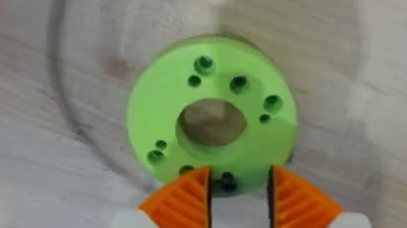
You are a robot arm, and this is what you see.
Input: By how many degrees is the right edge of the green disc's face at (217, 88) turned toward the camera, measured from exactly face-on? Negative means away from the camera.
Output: 2
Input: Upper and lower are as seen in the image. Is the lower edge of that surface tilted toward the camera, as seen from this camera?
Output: Nope
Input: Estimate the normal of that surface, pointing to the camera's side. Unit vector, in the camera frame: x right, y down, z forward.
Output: x=-0.07, y=0.39, z=-0.92
